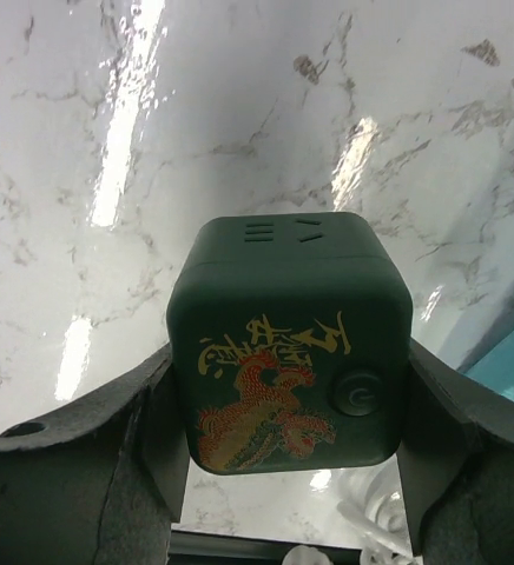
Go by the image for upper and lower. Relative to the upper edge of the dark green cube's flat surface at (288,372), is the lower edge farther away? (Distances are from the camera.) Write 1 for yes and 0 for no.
1

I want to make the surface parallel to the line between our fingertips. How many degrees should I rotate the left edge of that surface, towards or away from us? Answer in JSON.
{"turn": "away", "degrees": 4}

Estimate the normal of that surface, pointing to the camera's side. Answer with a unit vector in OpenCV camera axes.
x=-0.01, y=0.36, z=-0.93

